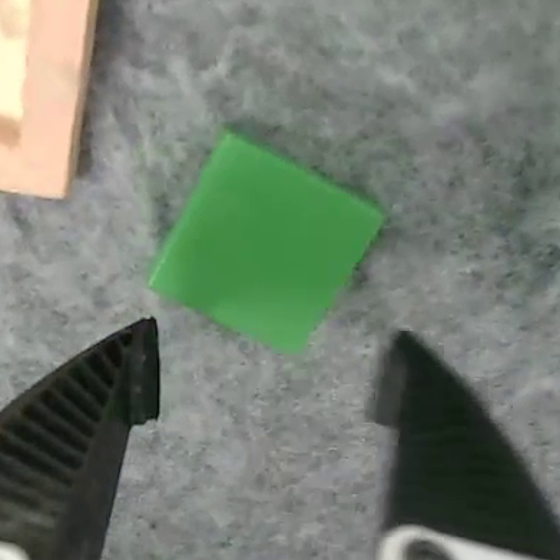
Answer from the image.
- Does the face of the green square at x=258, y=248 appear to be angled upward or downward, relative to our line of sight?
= Downward
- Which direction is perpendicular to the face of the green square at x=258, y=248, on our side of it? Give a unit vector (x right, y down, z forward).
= x=0.08, y=0.42, z=-0.90
